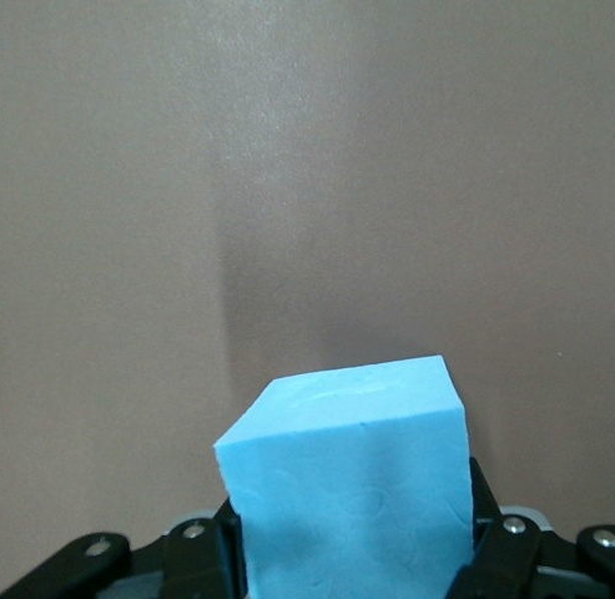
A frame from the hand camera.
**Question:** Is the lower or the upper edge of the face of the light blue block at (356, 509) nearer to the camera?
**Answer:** the upper edge

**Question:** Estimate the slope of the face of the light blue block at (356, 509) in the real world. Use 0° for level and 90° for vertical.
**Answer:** 1 degree

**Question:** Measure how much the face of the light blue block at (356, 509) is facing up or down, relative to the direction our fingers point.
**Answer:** 1 degree down

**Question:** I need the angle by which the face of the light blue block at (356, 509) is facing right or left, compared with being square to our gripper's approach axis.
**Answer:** 0 degrees

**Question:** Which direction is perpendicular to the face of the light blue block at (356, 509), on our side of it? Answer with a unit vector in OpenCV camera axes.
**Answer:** (-0.17, 0.13, -0.98)

